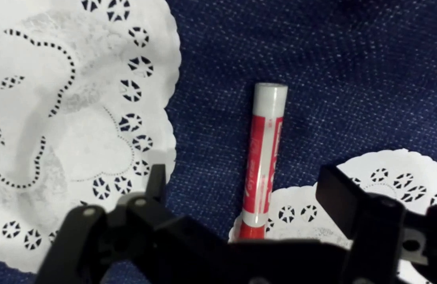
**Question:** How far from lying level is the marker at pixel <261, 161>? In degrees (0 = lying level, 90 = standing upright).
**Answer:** 1 degree

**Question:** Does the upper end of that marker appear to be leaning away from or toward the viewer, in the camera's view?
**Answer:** Toward the viewer

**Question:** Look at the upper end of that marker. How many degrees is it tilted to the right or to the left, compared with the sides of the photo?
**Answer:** To the right by 7 degrees

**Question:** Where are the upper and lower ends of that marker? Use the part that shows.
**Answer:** <271, 83> and <251, 240>

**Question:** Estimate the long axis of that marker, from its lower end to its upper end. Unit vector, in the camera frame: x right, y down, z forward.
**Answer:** (0.07, -0.95, -0.30)

